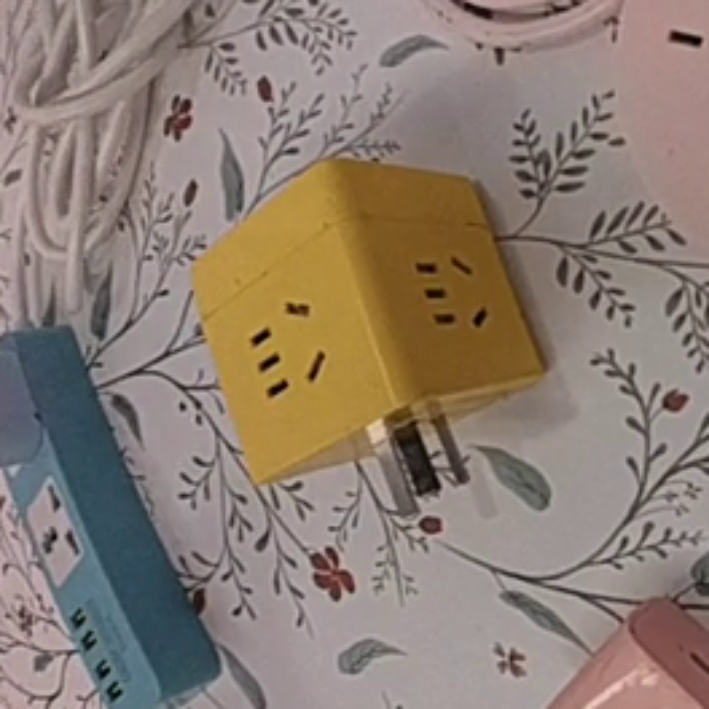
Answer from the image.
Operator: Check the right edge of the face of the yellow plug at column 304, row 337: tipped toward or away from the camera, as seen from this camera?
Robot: toward
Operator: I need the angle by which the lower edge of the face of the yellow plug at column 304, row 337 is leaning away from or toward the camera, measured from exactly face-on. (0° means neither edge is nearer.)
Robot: 5 degrees away
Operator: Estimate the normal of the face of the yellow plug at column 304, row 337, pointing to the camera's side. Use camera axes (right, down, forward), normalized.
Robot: x=-0.67, y=0.07, z=-0.74
